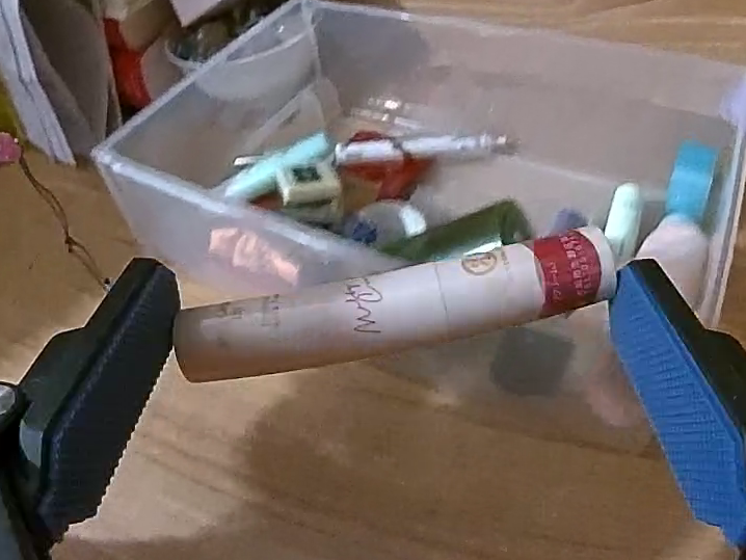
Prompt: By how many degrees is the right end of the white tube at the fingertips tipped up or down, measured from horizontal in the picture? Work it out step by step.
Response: Ends: right column 613, row 255; left column 175, row 351
Result: Up by 12°

